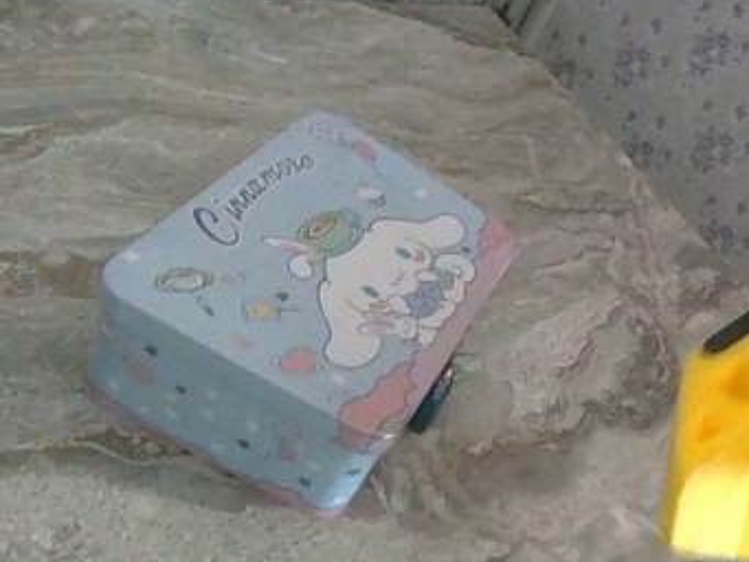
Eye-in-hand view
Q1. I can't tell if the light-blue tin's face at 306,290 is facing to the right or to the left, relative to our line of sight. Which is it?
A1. right

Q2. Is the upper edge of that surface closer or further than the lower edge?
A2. further

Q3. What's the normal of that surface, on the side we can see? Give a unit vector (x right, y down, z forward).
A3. (0.33, -0.64, -0.70)

